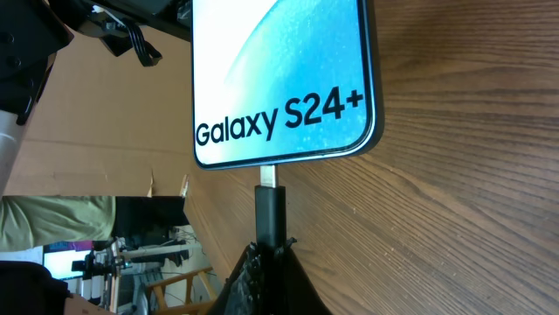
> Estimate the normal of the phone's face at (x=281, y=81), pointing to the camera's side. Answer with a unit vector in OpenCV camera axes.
x=-0.61, y=-0.04, z=-0.79
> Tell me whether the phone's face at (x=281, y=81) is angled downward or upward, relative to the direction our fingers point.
Up
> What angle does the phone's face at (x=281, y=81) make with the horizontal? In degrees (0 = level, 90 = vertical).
18°
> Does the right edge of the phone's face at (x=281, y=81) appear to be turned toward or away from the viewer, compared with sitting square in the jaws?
Toward
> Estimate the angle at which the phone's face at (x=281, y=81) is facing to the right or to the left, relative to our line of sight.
38° left
